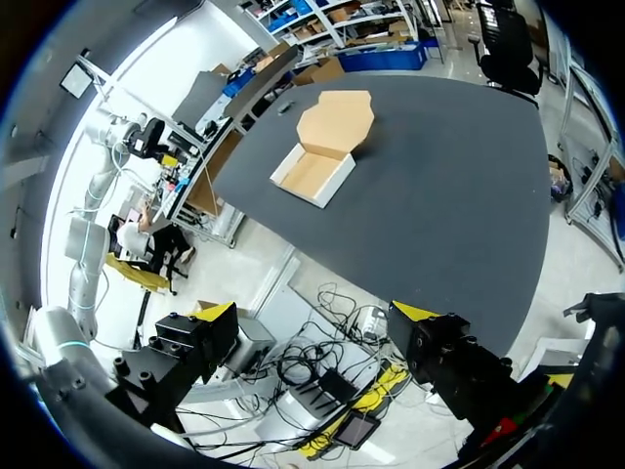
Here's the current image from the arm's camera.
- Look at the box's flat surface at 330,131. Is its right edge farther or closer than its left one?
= Closer
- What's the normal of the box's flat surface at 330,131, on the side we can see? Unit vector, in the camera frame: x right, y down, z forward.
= x=-0.67, y=-0.06, z=-0.74
